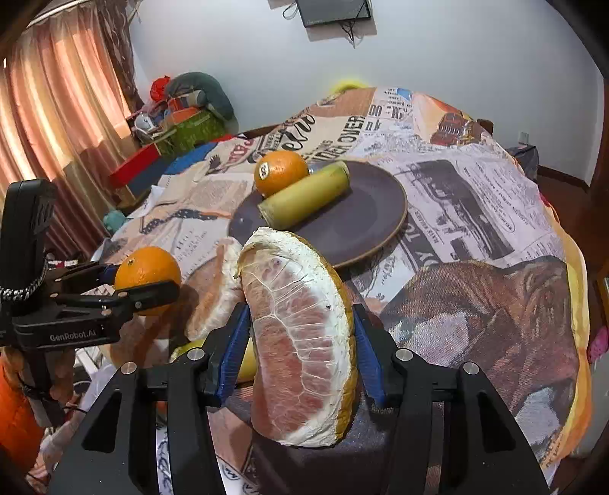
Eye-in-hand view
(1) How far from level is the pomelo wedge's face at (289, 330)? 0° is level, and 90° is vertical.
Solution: 27°
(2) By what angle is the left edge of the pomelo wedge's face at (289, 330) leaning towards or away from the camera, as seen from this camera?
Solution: Away by 24°
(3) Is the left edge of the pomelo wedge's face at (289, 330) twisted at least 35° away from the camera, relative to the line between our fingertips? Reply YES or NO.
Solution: NO
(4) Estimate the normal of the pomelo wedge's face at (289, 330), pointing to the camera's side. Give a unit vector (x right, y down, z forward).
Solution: (-0.35, -0.31, -0.88)
